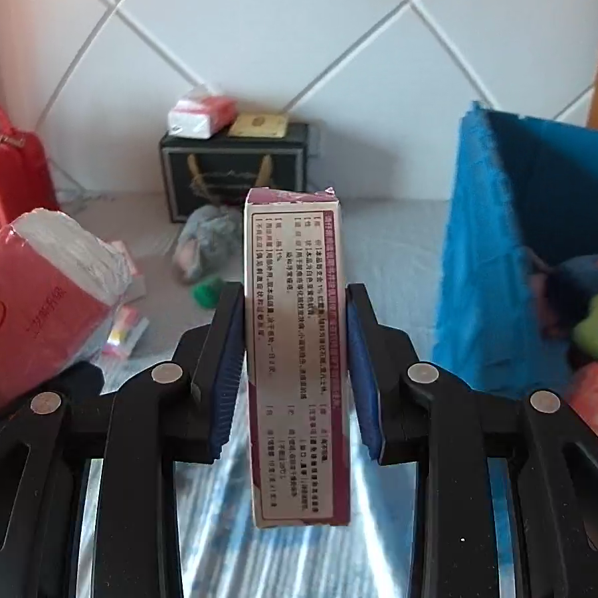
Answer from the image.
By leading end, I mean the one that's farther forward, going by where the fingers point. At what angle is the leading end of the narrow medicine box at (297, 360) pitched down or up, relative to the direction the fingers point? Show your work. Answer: Ends: upper (294, 188); lower (300, 528)
Axis, lower to upper (right, down, forward): x=-0.02, y=-0.99, z=0.11
Fingers: x=-0.01, y=-0.51, z=0.86
Result: 53 degrees up.
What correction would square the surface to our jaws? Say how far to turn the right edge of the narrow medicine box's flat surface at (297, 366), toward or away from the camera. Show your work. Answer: Normal (right, down, forward): x=0.00, y=-0.11, z=-0.99
Line between the fingertips: x=1.00, y=0.00, z=0.01
Result: Turn it 1 degree away from the camera.
